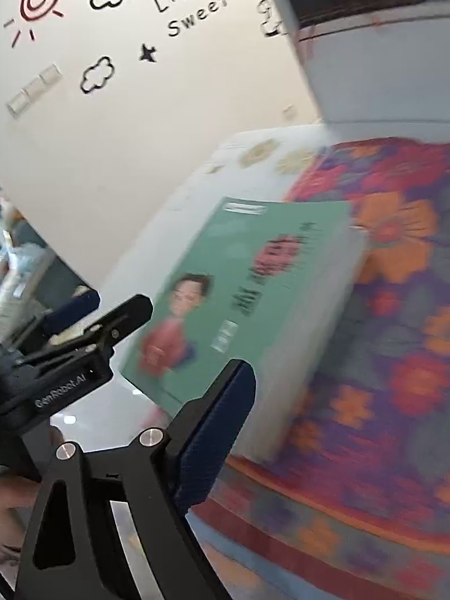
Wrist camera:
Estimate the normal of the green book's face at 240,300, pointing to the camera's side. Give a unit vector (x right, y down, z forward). [-0.58, -0.54, -0.62]
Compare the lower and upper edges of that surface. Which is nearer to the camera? lower
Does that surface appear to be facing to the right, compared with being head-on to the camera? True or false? false
